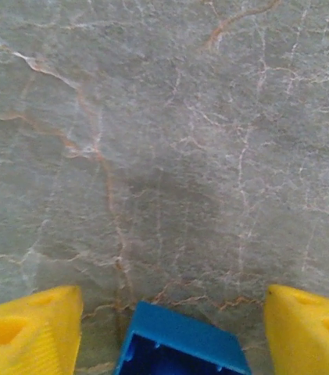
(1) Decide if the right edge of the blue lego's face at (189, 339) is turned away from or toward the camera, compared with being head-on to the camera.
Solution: away
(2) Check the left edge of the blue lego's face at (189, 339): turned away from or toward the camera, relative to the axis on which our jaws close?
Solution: toward
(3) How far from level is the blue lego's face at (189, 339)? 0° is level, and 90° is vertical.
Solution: 90 degrees
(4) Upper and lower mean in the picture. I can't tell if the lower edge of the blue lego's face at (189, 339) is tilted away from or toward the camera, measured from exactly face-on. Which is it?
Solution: toward
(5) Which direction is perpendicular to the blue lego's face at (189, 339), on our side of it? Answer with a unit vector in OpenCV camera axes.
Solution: x=0.33, y=-0.94, z=0.01
